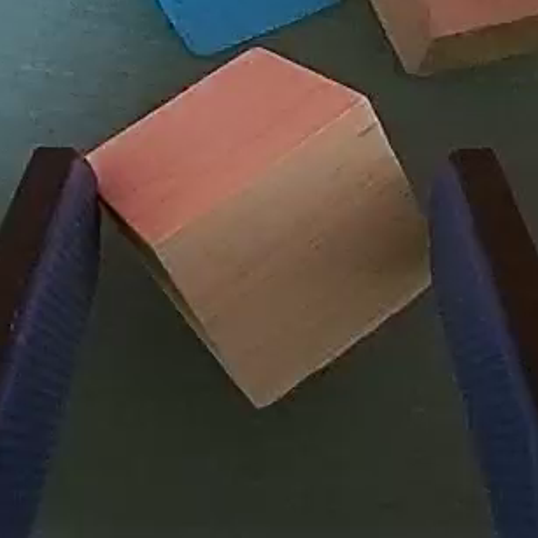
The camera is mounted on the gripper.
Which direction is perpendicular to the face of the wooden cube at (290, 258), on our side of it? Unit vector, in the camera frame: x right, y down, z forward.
x=0.41, y=0.44, z=-0.80
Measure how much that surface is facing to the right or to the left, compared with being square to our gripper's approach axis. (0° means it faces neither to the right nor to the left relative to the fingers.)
24° right
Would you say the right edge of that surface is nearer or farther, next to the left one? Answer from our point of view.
farther
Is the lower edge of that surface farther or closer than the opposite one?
farther
